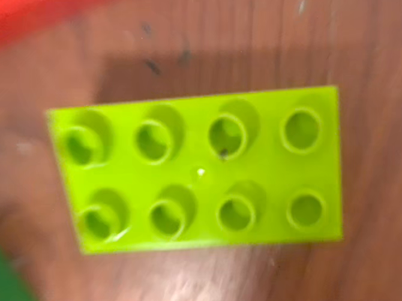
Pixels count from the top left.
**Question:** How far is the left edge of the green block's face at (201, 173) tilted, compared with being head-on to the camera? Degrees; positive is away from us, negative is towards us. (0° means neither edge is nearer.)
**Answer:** 15

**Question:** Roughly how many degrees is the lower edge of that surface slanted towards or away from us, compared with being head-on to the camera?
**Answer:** away from us by 7 degrees

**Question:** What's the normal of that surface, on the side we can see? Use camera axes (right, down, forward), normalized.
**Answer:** [-0.25, 0.08, -0.96]

